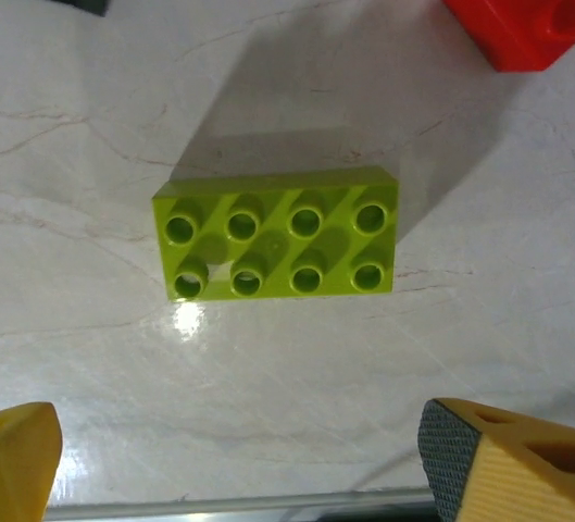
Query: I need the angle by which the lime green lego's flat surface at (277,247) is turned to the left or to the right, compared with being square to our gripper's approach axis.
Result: 4 degrees left
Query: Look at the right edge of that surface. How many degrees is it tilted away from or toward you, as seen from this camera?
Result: 1 degree away
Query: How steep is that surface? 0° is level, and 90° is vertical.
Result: 2 degrees
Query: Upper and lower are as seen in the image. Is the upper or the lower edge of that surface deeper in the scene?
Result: lower
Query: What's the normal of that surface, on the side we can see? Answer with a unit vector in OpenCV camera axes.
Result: [0.05, 0.36, -0.93]
